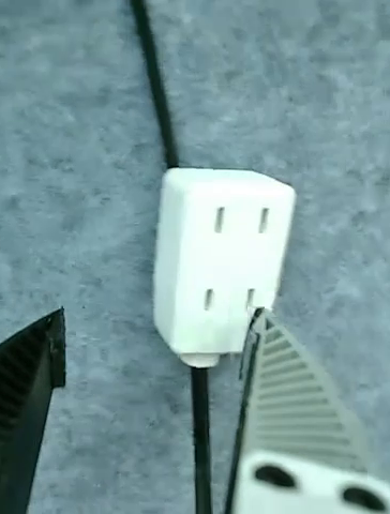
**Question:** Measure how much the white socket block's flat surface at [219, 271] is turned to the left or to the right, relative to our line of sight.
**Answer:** To the right by 17°

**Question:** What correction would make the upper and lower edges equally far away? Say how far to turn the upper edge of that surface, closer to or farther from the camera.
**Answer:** Turn it farther from the camera by 22°

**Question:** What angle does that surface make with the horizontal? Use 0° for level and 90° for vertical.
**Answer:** 5°

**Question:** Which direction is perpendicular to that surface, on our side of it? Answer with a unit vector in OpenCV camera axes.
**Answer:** x=0.23, y=0.33, z=-0.91

